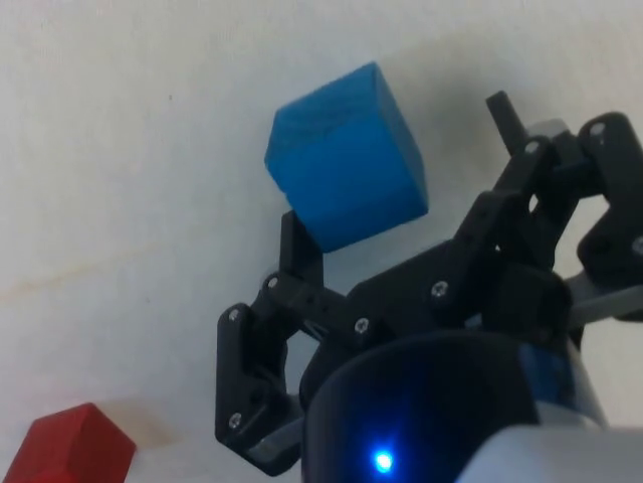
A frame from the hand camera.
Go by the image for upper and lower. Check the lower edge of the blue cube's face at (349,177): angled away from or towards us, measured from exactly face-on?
away from us
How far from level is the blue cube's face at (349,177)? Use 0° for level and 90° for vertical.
4°
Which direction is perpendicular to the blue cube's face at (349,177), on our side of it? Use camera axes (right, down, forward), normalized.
x=-0.06, y=0.63, z=-0.78
